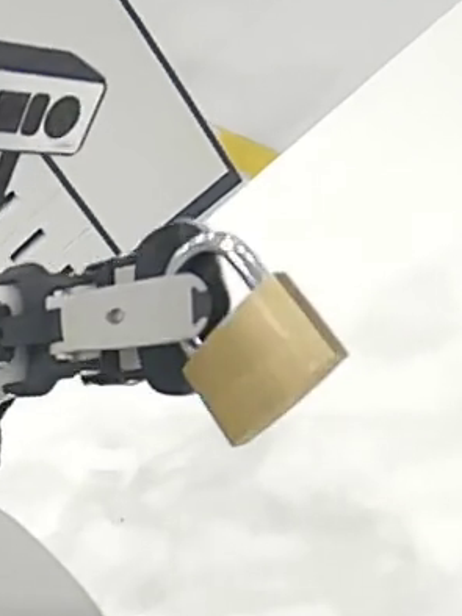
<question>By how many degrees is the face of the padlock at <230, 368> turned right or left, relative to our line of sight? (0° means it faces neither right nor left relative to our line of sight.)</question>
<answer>33° left</answer>
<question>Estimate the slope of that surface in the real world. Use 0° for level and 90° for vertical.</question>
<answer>51°</answer>
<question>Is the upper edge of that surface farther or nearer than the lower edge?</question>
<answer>Nearer</answer>
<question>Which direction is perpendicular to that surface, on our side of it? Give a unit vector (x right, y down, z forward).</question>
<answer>[-0.53, 0.09, -0.84]</answer>
